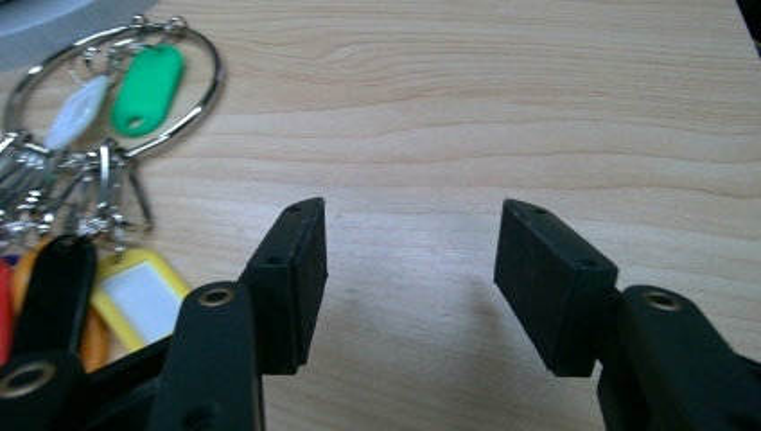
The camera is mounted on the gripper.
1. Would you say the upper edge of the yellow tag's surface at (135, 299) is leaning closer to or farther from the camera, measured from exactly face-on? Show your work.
Normal (right, down, forward): x=0.18, y=-0.69, z=-0.70
Result: Farther.
